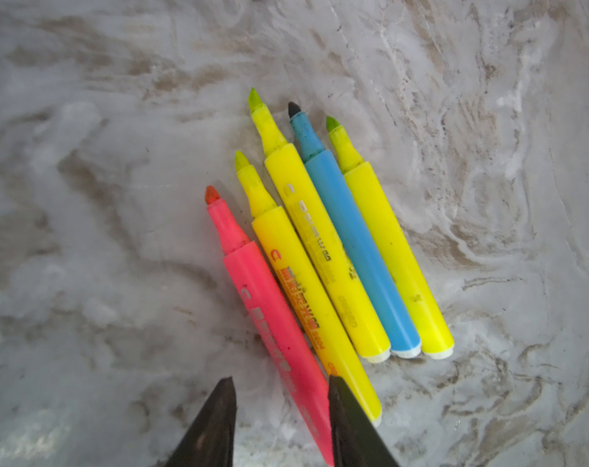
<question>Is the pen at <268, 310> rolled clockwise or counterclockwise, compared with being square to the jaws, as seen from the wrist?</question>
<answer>CCW</answer>
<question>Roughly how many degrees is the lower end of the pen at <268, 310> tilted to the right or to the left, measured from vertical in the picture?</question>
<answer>right by 26°</answer>
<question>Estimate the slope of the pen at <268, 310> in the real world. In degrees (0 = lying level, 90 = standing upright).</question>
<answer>2°</answer>
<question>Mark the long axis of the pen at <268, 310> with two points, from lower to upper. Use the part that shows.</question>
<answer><341, 458> and <207, 186></answer>
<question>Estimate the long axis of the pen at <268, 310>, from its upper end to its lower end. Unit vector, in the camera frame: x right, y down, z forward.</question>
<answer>(0.46, 0.89, 0.02)</answer>
